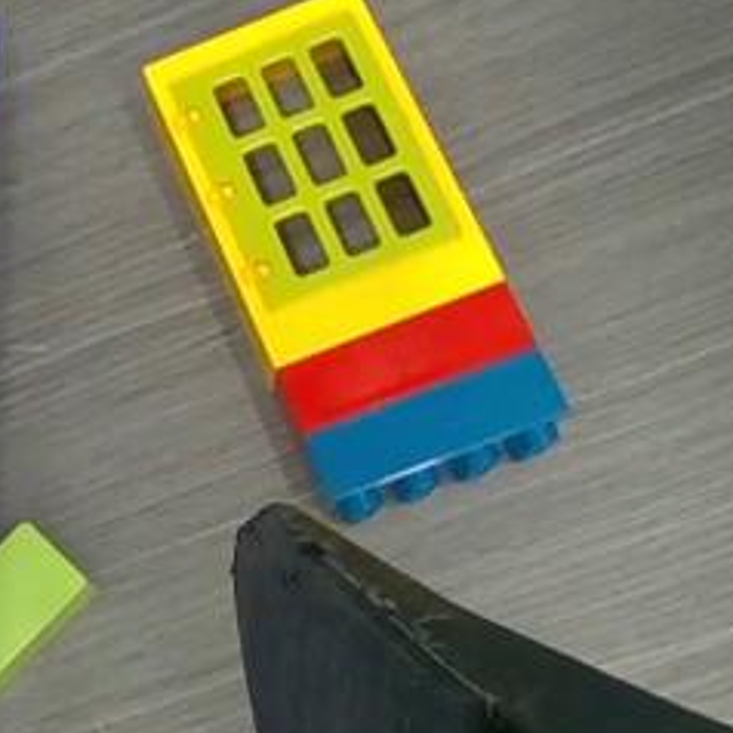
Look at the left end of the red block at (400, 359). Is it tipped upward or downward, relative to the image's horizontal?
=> down
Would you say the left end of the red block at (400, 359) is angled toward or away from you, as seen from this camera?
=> toward
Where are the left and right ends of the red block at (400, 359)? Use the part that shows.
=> (285, 407) and (521, 309)
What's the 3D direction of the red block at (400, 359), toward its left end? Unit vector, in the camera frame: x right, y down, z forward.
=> [-0.90, 0.39, -0.17]
